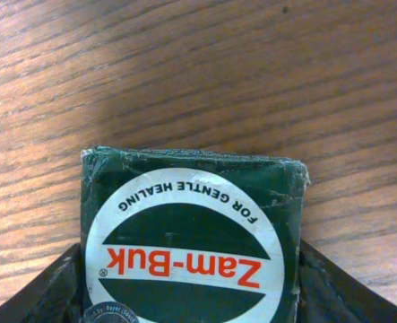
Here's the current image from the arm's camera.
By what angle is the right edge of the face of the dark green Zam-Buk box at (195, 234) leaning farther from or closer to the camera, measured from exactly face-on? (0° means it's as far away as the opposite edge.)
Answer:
1° closer
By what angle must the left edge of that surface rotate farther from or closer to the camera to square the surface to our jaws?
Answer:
Turn it 4° closer to the camera
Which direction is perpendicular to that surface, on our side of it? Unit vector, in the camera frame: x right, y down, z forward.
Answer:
[0.00, 0.02, -1.00]
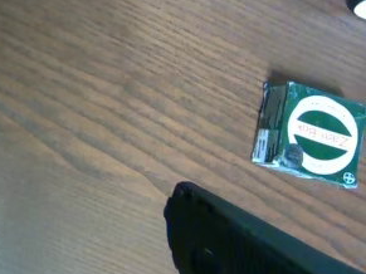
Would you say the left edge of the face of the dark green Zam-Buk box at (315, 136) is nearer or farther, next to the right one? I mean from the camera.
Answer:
Nearer
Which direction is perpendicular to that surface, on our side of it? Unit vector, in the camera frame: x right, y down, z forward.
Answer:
[0.54, 0.04, -0.84]
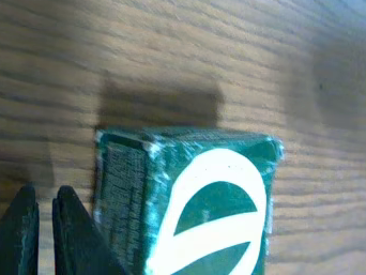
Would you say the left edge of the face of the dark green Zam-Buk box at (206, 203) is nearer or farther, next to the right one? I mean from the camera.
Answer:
Nearer
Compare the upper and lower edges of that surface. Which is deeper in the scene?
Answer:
Lower
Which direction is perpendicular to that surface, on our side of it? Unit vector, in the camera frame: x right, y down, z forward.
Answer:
[0.77, 0.15, -0.62]
